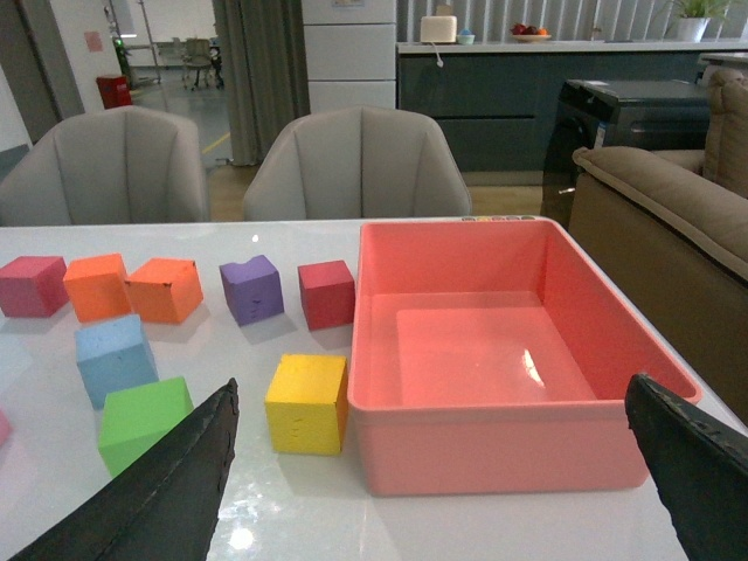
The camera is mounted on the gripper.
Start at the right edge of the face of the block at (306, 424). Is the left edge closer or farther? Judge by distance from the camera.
farther
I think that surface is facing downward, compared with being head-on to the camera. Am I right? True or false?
true
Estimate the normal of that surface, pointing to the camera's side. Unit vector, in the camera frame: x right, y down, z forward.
[-0.10, 0.50, -0.86]
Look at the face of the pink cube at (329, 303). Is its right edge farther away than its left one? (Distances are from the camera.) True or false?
true
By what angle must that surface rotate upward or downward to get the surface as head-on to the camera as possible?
turn it up by 33 degrees
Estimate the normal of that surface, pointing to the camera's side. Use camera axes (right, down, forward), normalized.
[0.25, 0.49, -0.83]
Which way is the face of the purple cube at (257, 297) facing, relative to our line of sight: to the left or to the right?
right
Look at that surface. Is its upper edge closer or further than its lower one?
closer
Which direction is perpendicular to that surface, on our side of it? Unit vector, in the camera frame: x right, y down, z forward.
[0.48, 0.44, -0.76]
